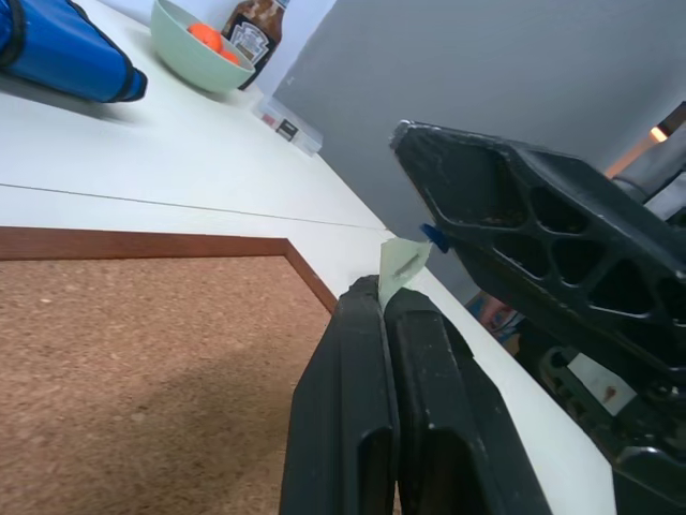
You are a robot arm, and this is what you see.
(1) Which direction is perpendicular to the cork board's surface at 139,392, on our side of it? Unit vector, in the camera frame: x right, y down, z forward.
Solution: x=0.62, y=-0.70, z=-0.34
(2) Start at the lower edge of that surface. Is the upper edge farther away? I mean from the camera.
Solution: yes
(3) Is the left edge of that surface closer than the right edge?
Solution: yes
